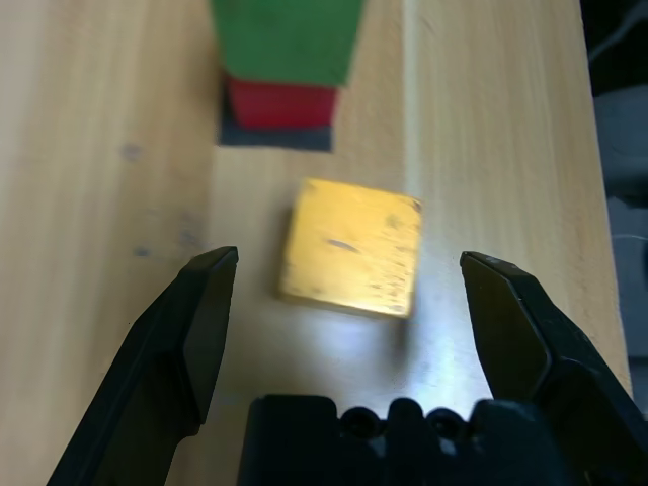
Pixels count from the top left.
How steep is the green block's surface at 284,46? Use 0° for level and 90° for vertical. 88 degrees.
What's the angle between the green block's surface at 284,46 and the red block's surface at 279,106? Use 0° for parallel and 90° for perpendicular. 2 degrees.
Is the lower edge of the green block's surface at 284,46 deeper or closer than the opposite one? Deeper.
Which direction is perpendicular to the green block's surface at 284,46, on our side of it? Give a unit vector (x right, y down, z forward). (0.02, 0.96, -0.29)
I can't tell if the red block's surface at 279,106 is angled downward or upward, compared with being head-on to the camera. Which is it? Down.
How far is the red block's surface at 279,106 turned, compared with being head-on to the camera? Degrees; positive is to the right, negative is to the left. 1
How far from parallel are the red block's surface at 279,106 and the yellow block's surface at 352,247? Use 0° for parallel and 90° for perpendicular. 87 degrees.
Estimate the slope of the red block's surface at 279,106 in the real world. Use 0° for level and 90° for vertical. 87 degrees.
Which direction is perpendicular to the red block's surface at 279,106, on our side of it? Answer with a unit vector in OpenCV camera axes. (0.06, 0.95, -0.29)
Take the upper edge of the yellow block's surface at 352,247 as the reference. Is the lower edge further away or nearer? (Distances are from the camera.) Nearer.
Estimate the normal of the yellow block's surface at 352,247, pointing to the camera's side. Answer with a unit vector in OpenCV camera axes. (0.06, -0.24, -0.97)
